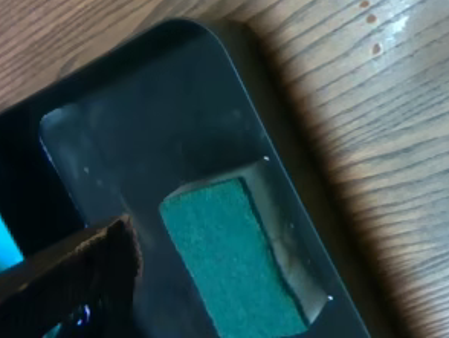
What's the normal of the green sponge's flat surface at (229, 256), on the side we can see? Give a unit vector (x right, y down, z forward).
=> x=-0.49, y=0.39, z=-0.78
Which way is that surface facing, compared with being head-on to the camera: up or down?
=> Down
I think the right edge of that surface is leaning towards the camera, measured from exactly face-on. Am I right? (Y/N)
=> Y
